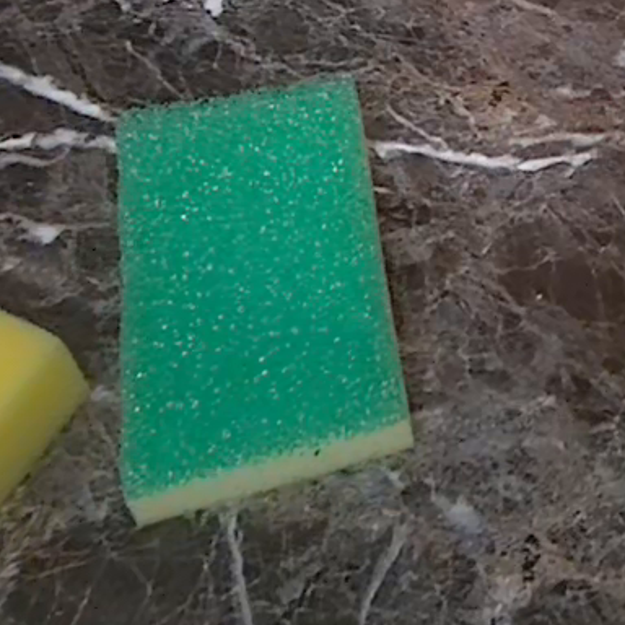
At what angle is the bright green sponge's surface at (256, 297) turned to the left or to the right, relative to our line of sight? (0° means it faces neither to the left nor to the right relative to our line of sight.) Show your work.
Normal (right, down, forward): [-0.12, -0.47, -0.88]
Result: Left by 10°

